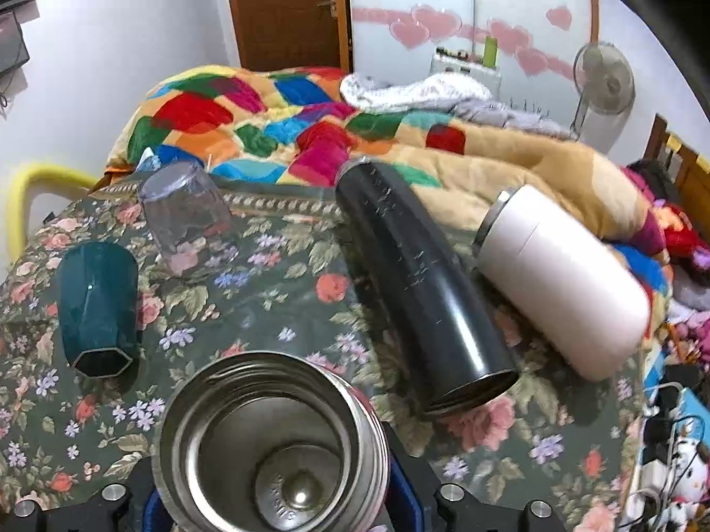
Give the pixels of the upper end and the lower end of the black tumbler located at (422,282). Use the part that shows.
(355,164) and (472,408)
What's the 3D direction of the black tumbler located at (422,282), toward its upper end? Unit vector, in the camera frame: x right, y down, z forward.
[-0.26, -0.72, 0.65]
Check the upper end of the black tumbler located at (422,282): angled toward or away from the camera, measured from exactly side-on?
Away
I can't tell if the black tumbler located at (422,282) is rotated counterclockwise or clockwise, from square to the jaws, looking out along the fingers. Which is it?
Counterclockwise
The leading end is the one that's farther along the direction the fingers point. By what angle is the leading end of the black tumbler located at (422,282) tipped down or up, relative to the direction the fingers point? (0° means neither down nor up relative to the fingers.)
Up by 45°
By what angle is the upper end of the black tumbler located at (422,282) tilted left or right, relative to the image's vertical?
Left by 26°
